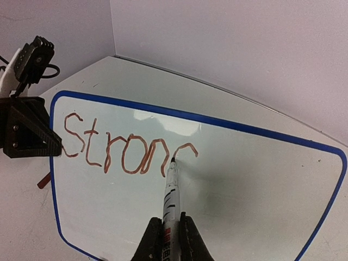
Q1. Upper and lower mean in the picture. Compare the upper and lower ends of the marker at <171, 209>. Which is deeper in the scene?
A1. upper

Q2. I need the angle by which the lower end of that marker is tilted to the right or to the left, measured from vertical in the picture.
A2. left by 1 degree

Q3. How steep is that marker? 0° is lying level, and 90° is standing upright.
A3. 24 degrees

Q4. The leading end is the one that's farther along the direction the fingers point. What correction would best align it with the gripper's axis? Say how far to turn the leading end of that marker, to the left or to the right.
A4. turn it left by 1 degree

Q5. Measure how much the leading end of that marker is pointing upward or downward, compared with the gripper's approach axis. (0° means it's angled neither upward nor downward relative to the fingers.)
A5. down by 6 degrees

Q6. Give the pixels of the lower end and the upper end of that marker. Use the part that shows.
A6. <170, 260> and <172, 157>

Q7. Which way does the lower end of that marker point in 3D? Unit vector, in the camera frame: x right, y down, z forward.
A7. (0.00, 0.35, -0.94)

